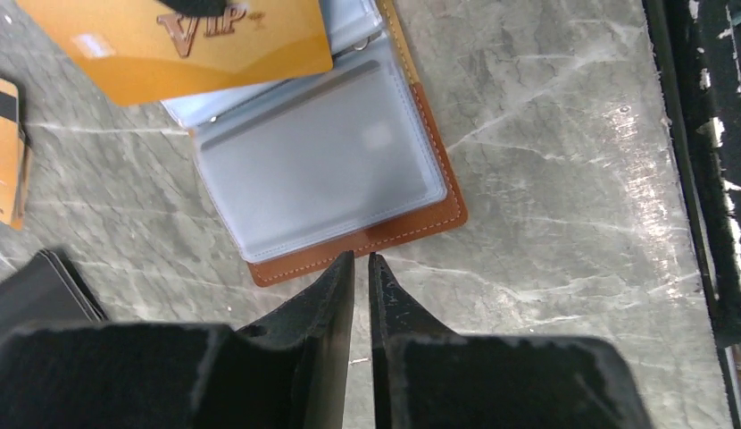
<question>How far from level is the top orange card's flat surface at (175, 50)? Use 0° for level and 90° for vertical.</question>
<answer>40 deg.</answer>
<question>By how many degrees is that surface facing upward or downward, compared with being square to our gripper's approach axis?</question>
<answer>Down by 2 deg.</answer>
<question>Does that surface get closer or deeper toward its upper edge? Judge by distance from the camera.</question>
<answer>Closer.</answer>
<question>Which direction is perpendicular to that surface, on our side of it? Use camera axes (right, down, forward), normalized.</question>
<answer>[0.07, 0.79, -0.61]</answer>
